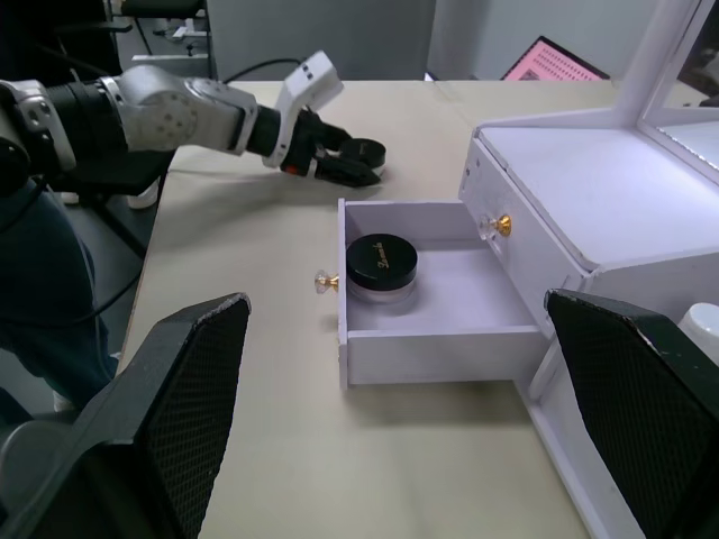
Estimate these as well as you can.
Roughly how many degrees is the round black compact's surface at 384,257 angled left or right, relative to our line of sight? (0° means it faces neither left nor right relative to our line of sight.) 4° right.
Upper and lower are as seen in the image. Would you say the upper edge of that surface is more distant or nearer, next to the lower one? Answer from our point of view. More distant.
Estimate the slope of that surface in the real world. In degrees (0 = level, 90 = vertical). 4°.
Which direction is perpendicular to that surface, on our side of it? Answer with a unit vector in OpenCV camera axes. (0.01, -0.70, -0.71)
